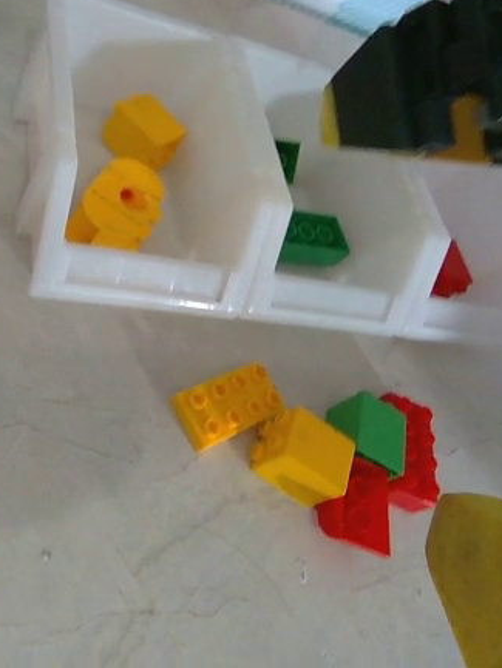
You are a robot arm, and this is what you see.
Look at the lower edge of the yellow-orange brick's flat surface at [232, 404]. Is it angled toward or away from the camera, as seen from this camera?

Toward.

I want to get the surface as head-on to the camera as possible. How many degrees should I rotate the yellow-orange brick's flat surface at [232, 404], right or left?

Turn it 33 degrees left.

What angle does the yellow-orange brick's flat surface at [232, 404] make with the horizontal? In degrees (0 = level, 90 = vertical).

1 degree.

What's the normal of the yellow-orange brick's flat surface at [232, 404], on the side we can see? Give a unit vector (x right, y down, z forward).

[0.53, -0.45, -0.72]

